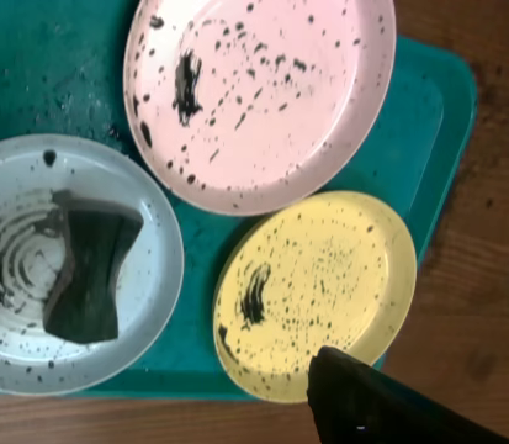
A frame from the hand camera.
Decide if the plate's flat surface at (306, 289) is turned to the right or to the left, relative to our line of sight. to the right
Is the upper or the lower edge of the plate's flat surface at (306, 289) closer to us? the upper edge
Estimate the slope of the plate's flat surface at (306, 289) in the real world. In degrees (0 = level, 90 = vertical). 1 degree
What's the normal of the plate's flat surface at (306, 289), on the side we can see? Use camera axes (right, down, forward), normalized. [0.51, 0.27, -0.82]
